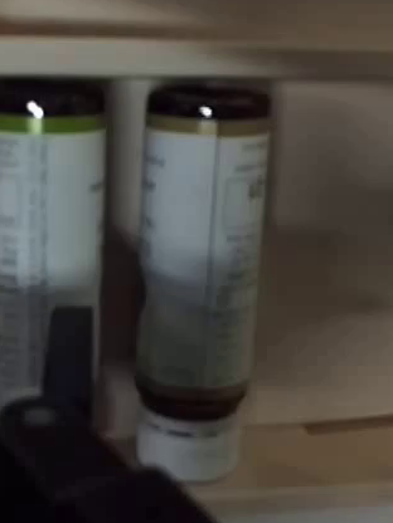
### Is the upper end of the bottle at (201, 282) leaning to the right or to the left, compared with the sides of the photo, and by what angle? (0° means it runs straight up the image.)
right by 5 deg

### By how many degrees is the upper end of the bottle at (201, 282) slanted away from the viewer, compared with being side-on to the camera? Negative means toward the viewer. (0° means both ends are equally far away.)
-20

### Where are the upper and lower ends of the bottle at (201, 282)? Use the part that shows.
(218, 85) and (184, 480)

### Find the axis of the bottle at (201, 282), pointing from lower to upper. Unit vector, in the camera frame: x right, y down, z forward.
(0.08, -0.95, -0.31)

